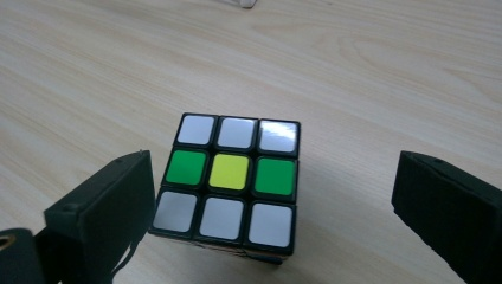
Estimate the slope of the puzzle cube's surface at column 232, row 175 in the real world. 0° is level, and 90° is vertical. 4 degrees
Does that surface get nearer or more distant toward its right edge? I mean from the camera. nearer
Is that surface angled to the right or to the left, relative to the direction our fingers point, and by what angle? 7 degrees left
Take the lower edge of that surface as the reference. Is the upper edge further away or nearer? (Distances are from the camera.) further away
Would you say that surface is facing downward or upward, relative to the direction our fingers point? up
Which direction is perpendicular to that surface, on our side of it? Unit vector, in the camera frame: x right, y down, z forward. [-0.08, -0.41, -0.91]
